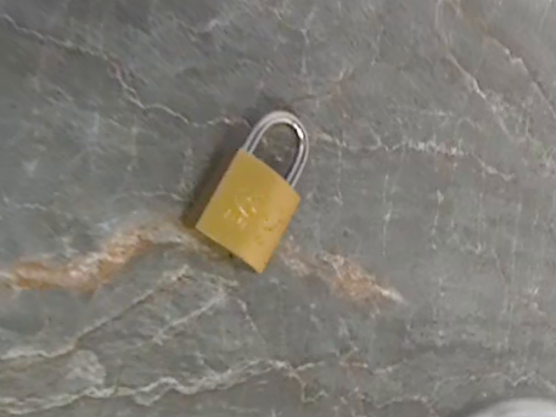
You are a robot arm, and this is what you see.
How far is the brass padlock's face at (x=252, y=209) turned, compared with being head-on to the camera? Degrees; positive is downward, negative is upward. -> 6
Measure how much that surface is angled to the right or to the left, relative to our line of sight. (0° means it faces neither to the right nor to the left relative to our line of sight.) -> right by 27 degrees
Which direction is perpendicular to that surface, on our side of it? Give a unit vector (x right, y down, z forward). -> [0.48, 0.09, -0.87]
